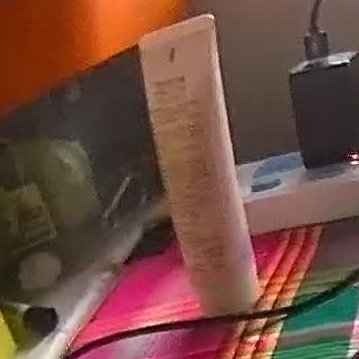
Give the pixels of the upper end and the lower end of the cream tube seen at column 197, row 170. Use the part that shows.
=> column 174, row 24 and column 233, row 315
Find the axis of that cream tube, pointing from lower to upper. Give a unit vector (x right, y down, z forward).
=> (-0.29, -0.94, -0.17)
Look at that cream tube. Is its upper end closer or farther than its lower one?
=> closer
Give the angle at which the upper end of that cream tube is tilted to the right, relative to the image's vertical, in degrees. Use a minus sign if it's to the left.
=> -11
